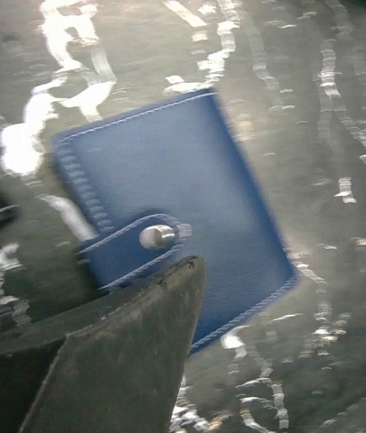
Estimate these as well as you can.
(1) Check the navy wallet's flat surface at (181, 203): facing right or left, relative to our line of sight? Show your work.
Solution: Normal (right, down, forward): [0.28, -0.06, -0.96]
Result: right
